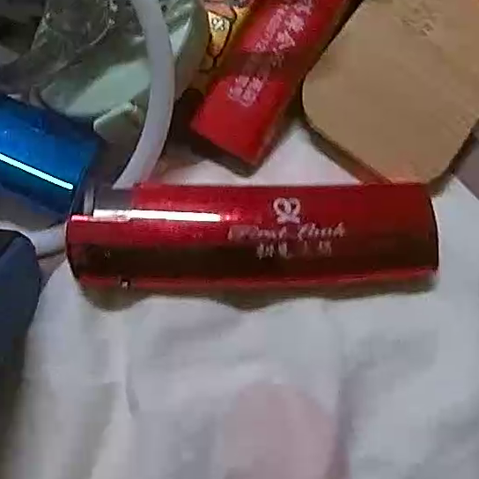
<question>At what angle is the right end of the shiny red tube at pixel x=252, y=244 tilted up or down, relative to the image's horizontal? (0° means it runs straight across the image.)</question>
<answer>Up by 1°</answer>
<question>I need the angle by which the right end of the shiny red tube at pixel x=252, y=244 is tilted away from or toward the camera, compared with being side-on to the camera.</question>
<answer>Away by 5°</answer>
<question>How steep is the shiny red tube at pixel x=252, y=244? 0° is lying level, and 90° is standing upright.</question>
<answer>2°</answer>
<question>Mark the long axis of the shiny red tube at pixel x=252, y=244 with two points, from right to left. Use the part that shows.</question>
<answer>x=438, y=234 and x=66, y=240</answer>
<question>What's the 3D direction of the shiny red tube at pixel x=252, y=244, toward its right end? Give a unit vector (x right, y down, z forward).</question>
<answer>[1.00, -0.01, 0.06]</answer>
